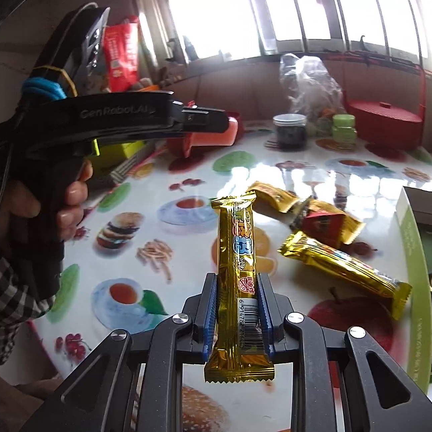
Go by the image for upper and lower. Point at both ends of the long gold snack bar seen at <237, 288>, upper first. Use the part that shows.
<235, 192> and <238, 382>

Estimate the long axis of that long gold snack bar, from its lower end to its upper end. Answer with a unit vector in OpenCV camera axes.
[0.05, -0.76, 0.65]

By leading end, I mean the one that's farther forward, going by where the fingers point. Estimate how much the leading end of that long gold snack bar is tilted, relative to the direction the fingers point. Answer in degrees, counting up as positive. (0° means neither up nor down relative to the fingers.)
37

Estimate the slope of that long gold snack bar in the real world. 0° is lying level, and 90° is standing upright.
9°

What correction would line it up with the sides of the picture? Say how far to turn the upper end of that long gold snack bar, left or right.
turn it right by 1°

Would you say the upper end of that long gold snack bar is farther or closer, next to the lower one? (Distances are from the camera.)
farther

